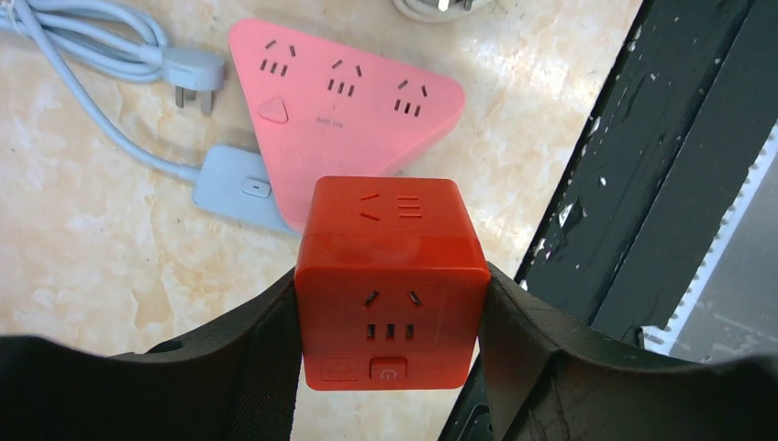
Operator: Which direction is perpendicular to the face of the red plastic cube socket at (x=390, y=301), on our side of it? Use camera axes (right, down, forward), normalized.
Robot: [0.05, 0.47, -0.88]
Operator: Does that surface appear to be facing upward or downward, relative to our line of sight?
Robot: Down
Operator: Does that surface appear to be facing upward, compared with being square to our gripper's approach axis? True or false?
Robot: True
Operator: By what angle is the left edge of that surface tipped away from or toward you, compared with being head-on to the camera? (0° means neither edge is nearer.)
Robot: Toward by 4 deg
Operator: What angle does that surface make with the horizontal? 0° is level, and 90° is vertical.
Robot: 21 deg
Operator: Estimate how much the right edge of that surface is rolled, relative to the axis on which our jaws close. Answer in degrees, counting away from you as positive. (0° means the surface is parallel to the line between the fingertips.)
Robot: 4
